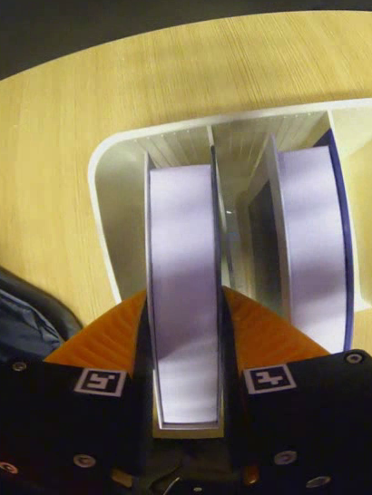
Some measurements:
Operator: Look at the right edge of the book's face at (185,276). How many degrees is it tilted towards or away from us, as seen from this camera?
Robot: 4 degrees towards
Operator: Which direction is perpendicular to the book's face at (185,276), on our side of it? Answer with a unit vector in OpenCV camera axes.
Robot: [-0.07, -0.04, -1.00]
